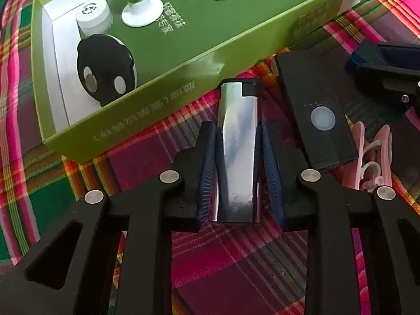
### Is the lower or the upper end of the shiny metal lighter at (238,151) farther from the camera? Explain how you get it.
Ends: lower (237,223); upper (240,78)
Axis, upper to lower (right, down, forward): x=-0.07, y=0.96, z=-0.27
Result: upper

